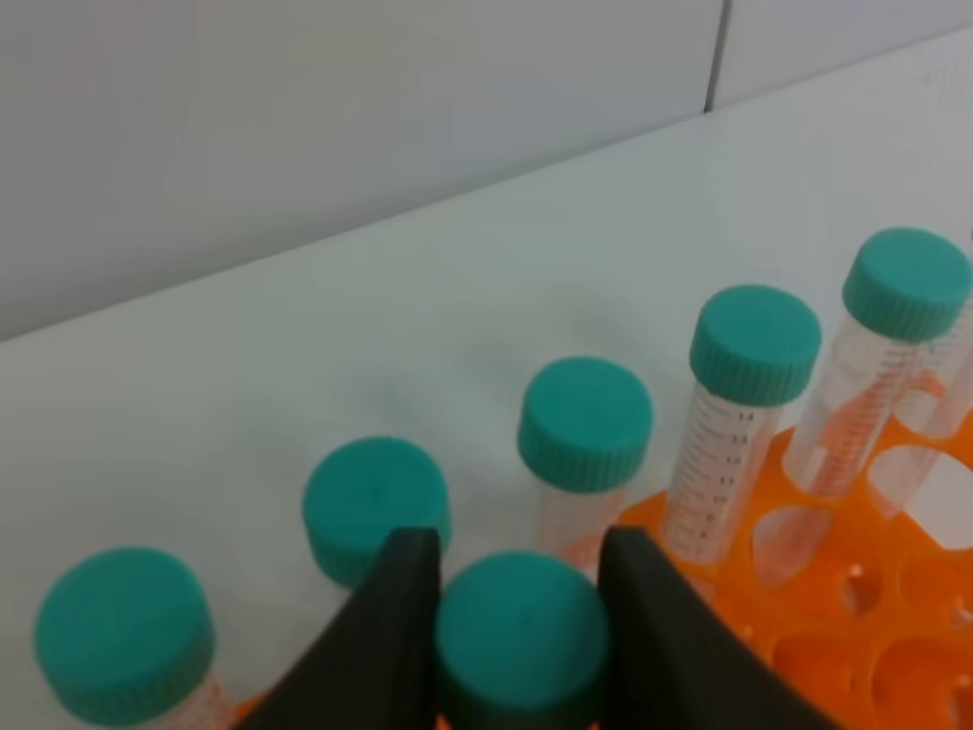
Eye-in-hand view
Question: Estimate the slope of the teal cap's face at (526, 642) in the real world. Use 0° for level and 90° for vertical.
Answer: 11°

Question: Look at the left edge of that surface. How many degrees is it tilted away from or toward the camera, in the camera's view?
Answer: 5° toward

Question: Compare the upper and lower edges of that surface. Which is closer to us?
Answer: Lower

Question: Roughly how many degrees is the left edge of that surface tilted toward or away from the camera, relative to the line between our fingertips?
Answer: 3° toward

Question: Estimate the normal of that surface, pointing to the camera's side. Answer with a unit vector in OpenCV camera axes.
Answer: (0.04, -0.82, -0.58)

